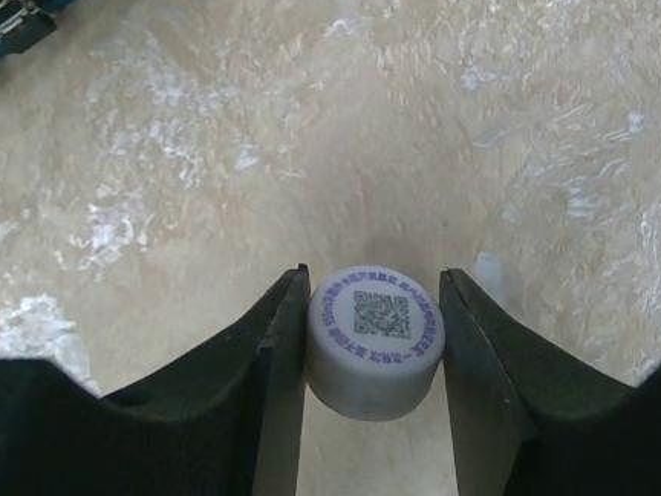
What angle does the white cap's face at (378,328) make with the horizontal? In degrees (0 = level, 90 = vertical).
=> 55 degrees
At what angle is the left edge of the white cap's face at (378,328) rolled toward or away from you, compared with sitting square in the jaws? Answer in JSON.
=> {"direction": "toward", "degrees": 10}
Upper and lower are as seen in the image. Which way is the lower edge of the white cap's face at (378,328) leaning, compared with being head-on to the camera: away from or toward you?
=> Toward
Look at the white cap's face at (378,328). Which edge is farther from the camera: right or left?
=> Right
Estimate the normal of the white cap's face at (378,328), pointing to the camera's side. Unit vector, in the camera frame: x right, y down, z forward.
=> x=0.12, y=-0.67, z=-0.73
